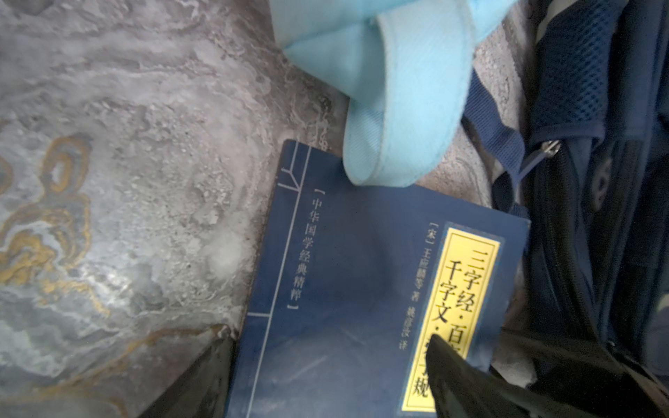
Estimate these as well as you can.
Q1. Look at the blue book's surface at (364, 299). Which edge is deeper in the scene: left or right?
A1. the right edge

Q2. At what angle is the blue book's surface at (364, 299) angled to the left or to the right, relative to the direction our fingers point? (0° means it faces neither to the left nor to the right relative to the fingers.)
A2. 17° to the right

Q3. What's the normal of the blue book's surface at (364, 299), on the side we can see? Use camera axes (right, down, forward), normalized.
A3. x=0.31, y=0.05, z=-0.95

